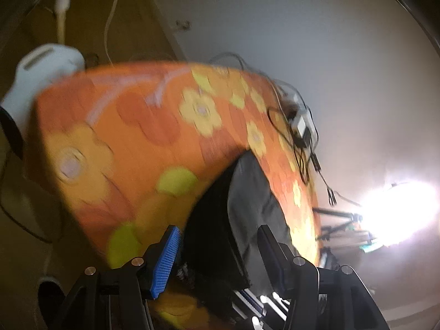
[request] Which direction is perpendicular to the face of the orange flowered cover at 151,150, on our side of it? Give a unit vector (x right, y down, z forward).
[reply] (0.73, -0.26, -0.63)
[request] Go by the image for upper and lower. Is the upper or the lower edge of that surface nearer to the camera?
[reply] lower
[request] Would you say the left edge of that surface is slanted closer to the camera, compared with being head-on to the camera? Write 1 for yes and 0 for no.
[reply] 1
